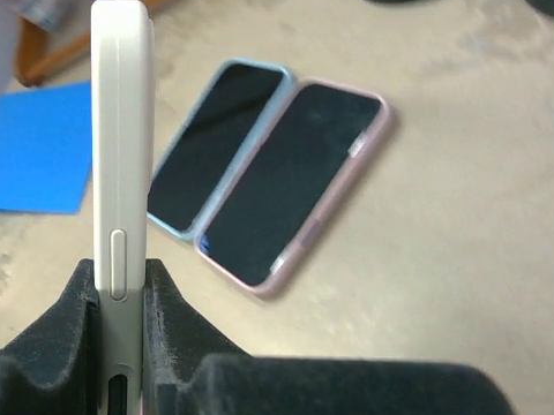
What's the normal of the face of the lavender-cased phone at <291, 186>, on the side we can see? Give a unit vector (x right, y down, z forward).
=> x=-0.45, y=-0.38, z=-0.81
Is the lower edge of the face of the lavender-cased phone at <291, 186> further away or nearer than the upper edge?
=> Nearer.
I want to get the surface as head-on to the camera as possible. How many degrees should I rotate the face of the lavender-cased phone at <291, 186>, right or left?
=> Turn it right by 28°.
